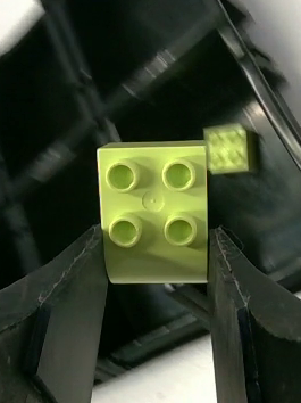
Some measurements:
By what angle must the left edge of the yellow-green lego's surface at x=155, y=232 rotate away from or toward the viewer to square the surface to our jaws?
turn it 1 deg toward the viewer
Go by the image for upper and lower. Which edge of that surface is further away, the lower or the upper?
lower
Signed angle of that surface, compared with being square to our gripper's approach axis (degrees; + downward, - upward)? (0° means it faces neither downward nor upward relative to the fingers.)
-35
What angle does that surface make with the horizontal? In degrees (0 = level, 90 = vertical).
35 deg
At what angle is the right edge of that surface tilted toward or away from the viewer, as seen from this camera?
4 deg toward
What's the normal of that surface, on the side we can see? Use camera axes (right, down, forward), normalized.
(-0.07, 0.30, -0.95)
